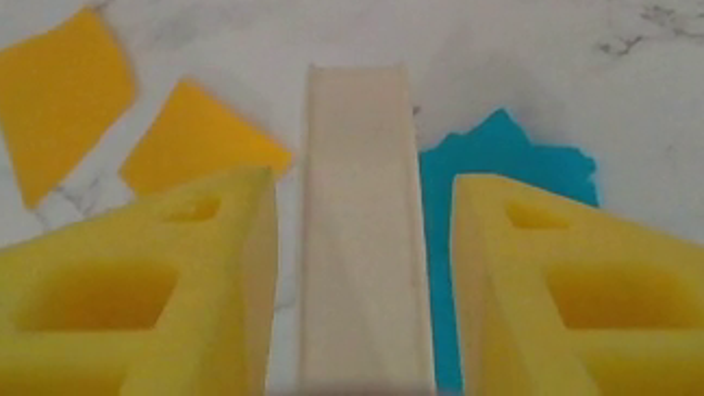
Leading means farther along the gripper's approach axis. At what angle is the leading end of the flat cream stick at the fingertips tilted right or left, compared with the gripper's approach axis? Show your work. Ends: upper (360,66); lower (369,393)
Axis, lower to upper (right, down, forward): x=-0.01, y=-0.83, z=0.56
Fingers: x=0.02, y=-0.71, z=0.71
Result: left by 2°
